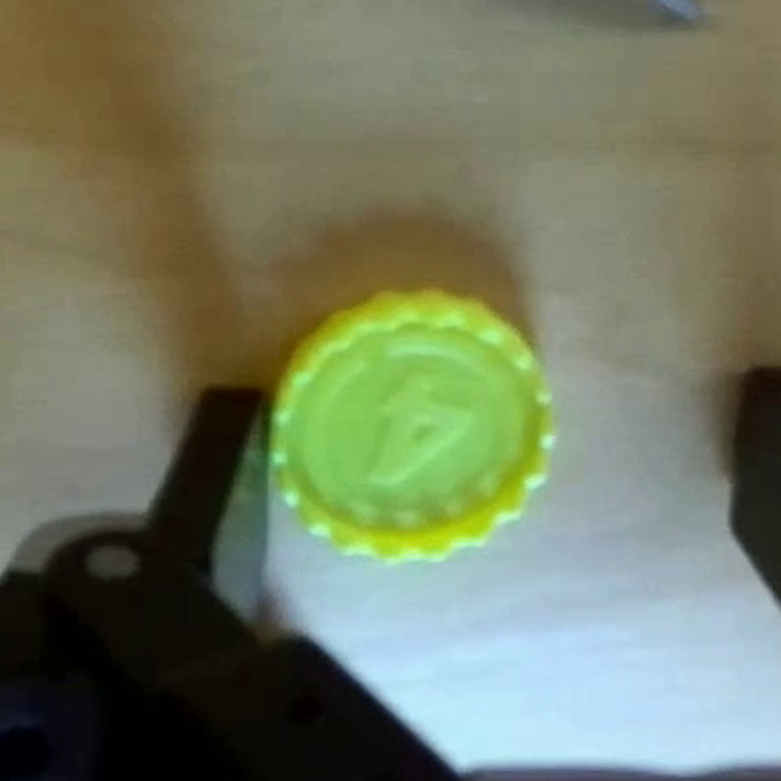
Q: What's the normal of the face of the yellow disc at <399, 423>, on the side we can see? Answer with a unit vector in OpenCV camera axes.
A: (0.14, 0.42, -0.90)
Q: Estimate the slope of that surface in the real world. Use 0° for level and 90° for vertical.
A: 4 deg
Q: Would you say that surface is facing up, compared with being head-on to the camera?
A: nope
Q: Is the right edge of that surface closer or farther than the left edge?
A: farther
